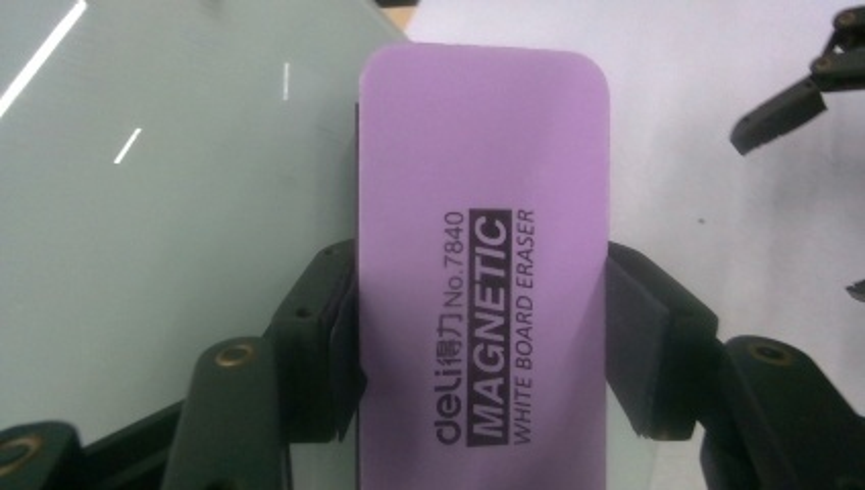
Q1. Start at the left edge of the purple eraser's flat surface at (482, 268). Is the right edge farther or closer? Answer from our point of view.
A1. Farther.

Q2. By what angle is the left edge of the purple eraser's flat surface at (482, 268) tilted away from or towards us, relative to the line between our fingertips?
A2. 5° towards.

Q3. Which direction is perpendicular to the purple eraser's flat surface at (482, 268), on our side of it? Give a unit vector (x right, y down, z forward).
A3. x=0.08, y=-0.02, z=-1.00

